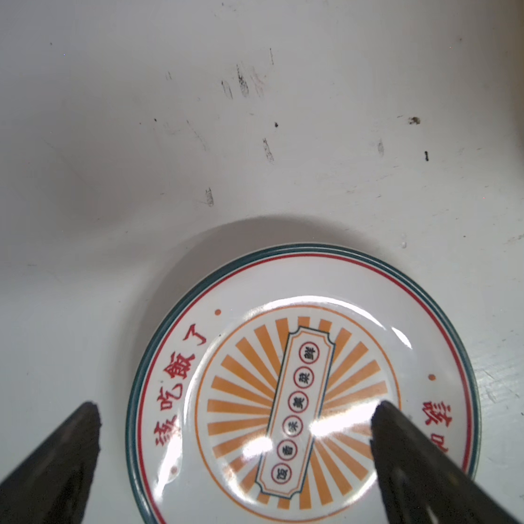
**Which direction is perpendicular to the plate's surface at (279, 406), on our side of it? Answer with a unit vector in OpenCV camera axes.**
(0.15, 0.12, -0.98)

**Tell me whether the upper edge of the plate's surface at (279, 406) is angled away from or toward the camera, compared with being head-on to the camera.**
toward

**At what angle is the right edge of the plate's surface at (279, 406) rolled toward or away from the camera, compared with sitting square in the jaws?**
3 deg away

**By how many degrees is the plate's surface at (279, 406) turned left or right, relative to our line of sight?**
13 deg right

